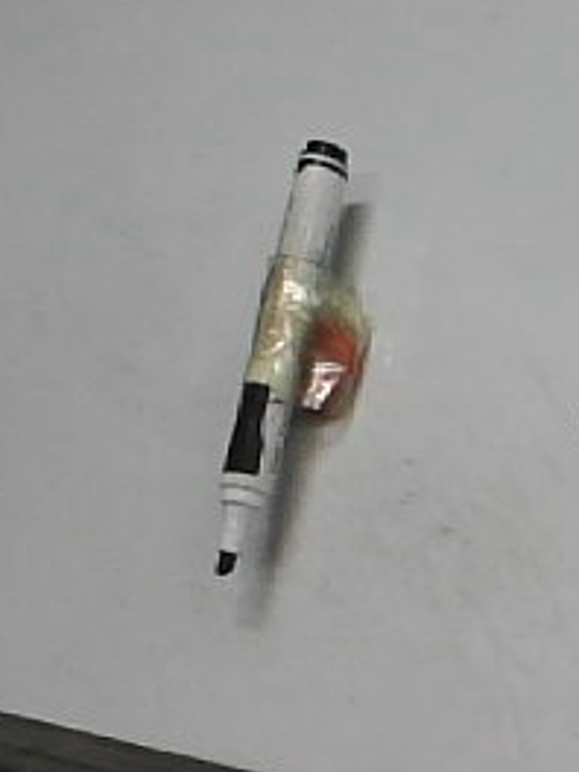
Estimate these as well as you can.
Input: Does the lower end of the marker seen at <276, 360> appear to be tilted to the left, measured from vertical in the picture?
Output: Yes.
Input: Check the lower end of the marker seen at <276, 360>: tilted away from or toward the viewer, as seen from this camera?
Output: Toward.
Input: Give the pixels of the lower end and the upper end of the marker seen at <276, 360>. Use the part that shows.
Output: <226, 576> and <326, 141>
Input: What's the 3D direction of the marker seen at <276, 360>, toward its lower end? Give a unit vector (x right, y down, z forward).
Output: (-0.22, 0.95, -0.24)
